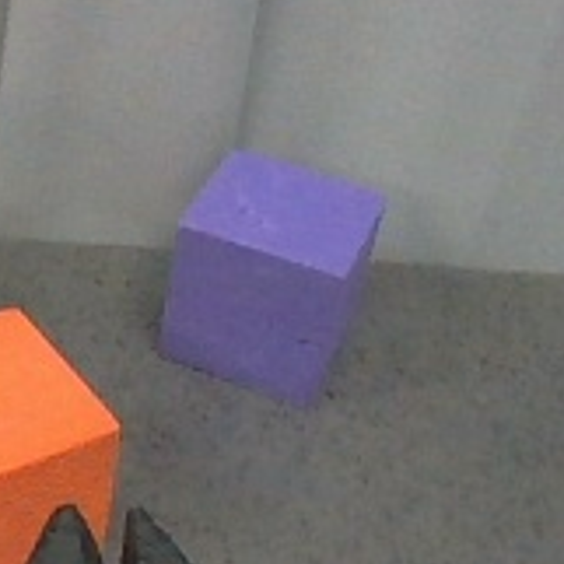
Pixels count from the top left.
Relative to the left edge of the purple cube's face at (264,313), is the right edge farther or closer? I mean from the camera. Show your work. Normal (right, down, forward): (-0.32, 0.51, -0.80)
Result: Closer
